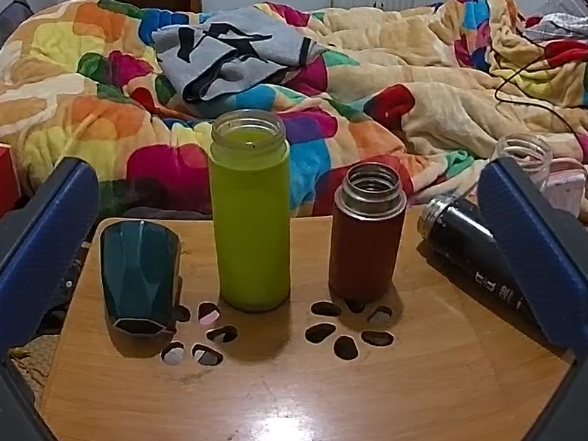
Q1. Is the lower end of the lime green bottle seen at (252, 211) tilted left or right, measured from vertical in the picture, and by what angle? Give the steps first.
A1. Ends: lower (261, 311); upper (245, 109)
Result: 4 degrees right

